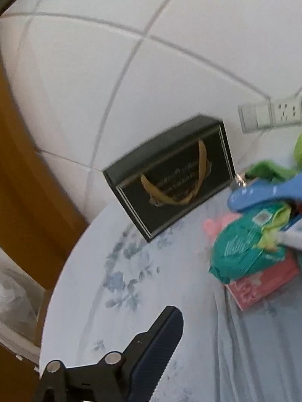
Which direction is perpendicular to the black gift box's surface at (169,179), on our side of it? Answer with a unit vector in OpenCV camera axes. (0.30, 0.39, -0.87)
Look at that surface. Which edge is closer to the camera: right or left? left
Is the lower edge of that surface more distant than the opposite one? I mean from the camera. yes
